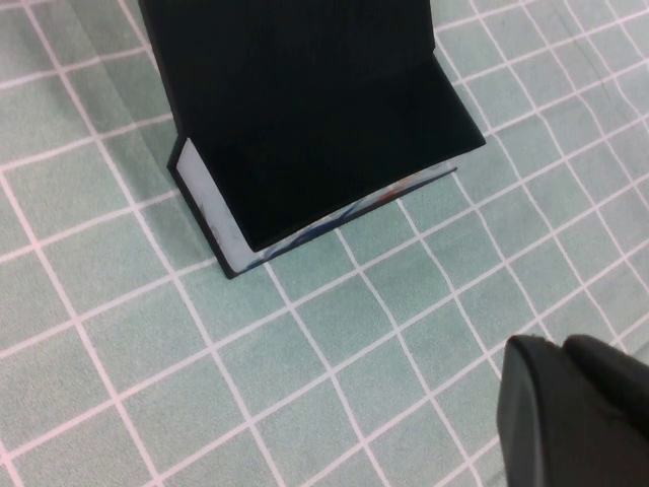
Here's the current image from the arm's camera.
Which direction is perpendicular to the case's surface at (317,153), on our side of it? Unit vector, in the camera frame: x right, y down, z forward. x=0.42, y=-0.24, z=-0.88
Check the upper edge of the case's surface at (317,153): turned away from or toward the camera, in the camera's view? Away from the camera.
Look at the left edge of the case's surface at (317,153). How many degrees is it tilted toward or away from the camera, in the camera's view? 26 degrees toward the camera.
